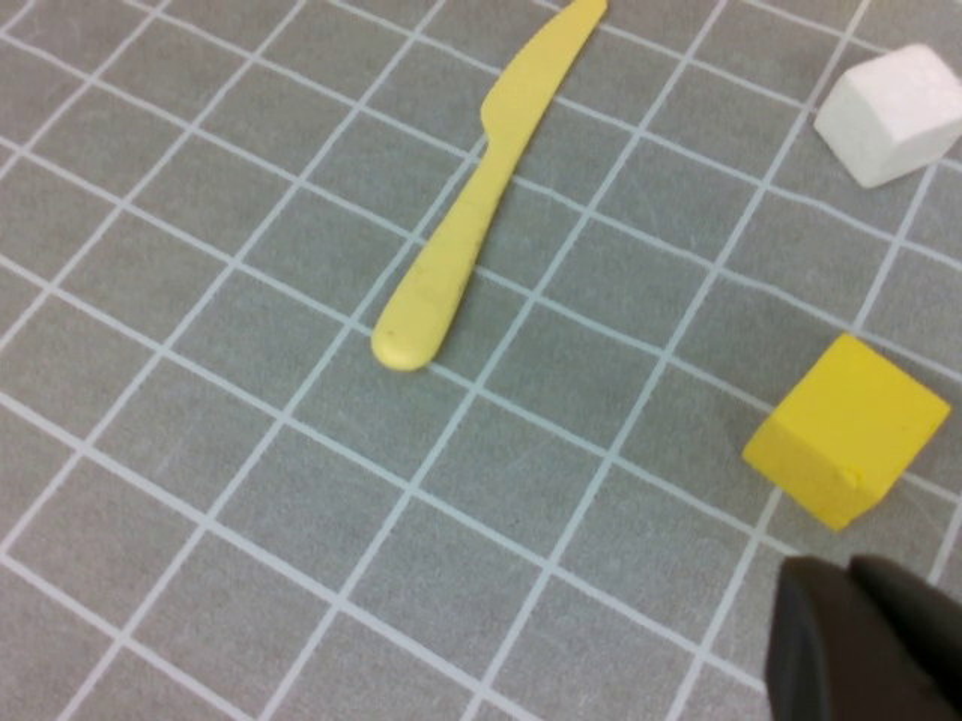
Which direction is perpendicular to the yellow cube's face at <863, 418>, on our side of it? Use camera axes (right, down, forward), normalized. (-0.03, -0.43, -0.90)
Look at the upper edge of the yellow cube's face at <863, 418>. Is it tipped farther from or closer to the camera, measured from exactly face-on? farther from the camera
